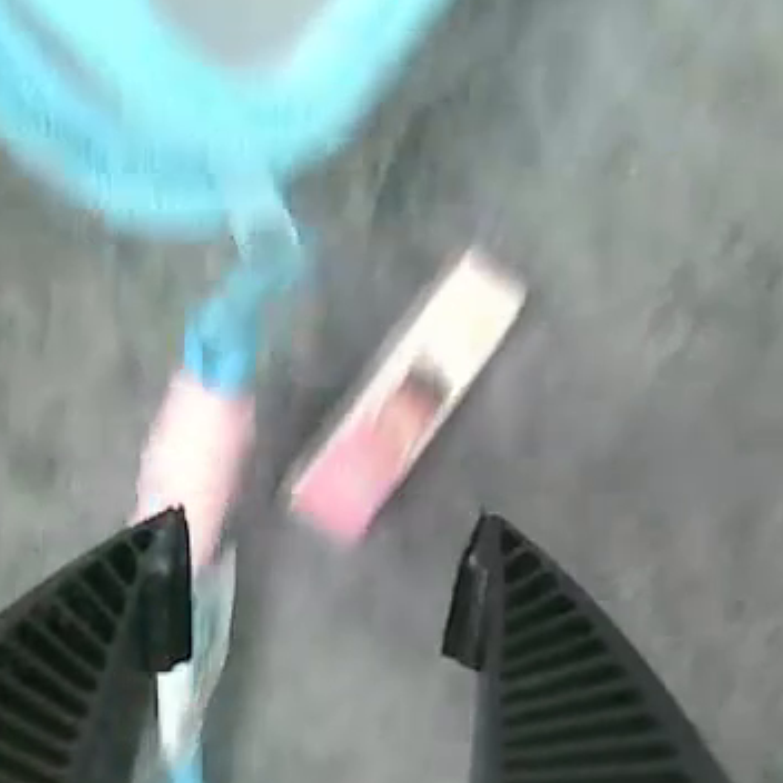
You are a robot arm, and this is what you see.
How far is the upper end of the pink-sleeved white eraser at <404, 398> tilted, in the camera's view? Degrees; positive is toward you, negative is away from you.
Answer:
-5
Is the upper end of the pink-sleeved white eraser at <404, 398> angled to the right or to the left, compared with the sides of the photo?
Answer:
Right.
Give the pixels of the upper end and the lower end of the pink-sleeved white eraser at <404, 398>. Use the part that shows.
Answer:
<501, 269> and <310, 523>
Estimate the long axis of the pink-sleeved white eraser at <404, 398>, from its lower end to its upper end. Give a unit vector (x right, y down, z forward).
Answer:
x=0.60, y=-0.80, z=0.08
